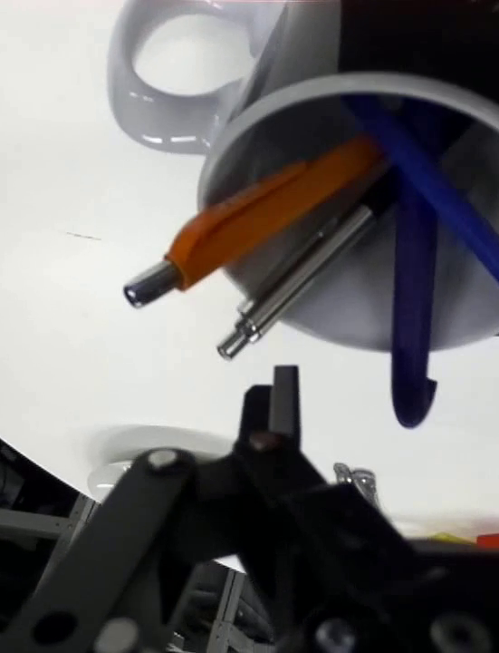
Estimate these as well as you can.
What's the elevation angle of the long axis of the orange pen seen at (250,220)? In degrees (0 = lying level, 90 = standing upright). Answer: 56°
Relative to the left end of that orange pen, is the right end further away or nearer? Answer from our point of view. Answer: Further away
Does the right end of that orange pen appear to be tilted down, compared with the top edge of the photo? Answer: Nope
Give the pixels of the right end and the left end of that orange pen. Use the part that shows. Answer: (375,142) and (126,298)
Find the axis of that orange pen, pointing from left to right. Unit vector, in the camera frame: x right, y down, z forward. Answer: [0.75, -0.54, 0.37]
